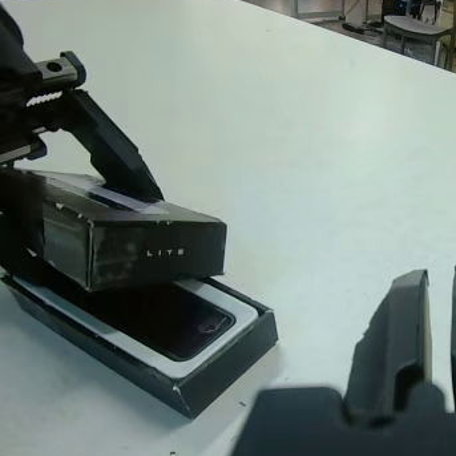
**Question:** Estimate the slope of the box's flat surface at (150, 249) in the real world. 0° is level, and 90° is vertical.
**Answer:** 82°

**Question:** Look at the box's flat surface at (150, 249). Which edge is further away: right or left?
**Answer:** the right edge

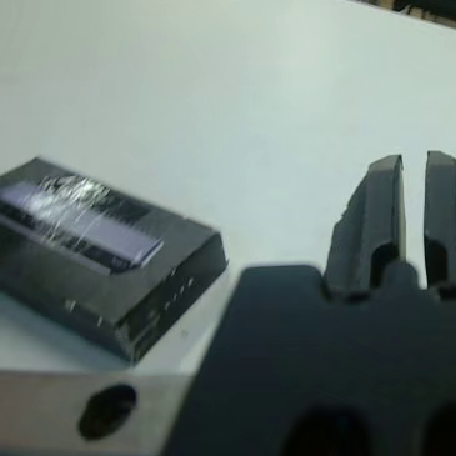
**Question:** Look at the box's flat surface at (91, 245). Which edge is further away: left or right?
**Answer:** the left edge

